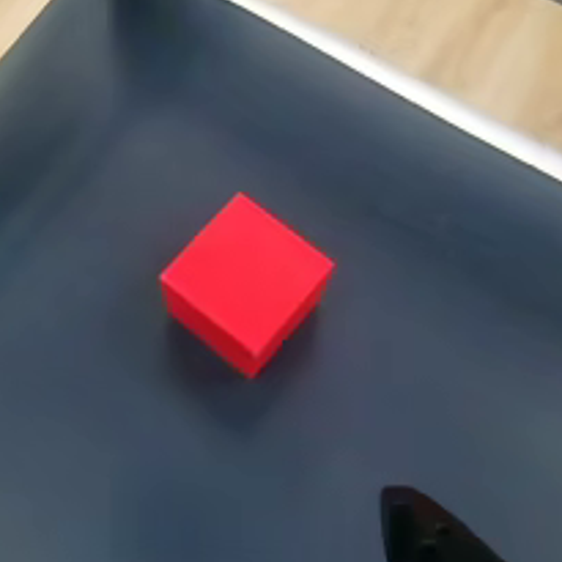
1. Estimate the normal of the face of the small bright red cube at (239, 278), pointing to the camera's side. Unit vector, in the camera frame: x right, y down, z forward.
x=0.08, y=-0.31, z=-0.95
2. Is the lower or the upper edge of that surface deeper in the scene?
Upper
